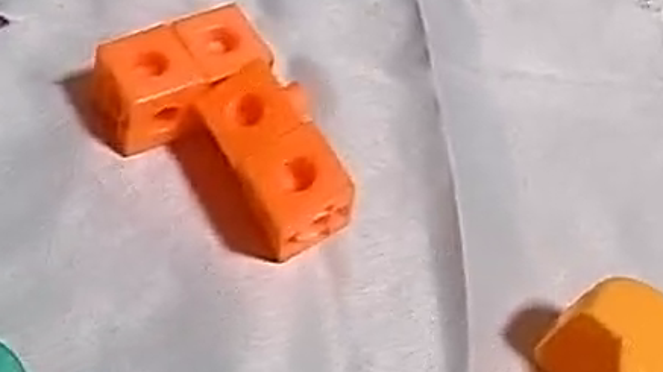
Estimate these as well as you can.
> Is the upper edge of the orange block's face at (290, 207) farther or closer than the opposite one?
Farther.
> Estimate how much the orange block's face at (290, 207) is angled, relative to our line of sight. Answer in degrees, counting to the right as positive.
5
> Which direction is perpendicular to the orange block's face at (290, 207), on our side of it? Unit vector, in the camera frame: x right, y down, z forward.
x=0.12, y=-0.42, z=-0.90
